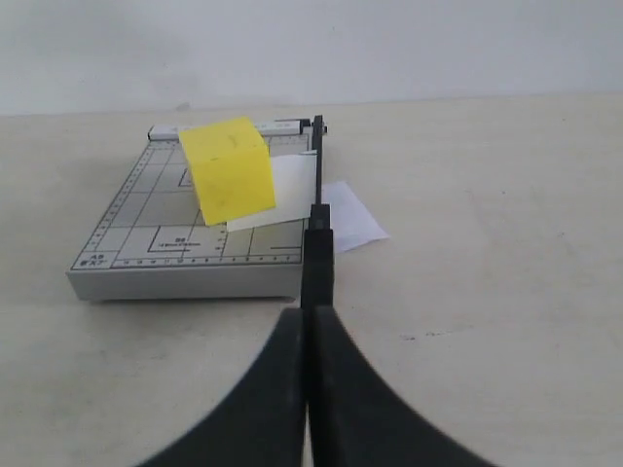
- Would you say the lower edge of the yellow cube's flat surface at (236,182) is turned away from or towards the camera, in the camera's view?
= away
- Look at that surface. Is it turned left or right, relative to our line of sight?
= right
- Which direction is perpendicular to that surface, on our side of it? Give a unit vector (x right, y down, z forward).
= x=0.39, y=0.55, z=-0.74
